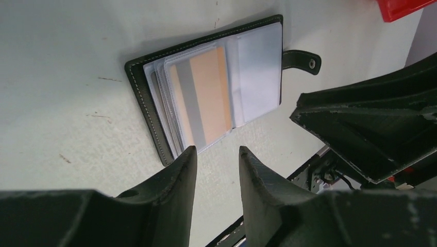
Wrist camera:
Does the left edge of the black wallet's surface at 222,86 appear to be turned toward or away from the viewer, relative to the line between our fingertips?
Toward
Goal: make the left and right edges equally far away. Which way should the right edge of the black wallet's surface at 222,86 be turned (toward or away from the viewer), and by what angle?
Turn it 39 deg toward the viewer
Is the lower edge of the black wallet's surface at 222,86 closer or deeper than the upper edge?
Deeper
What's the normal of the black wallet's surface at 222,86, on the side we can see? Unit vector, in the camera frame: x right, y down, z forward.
[0.60, 0.39, -0.70]
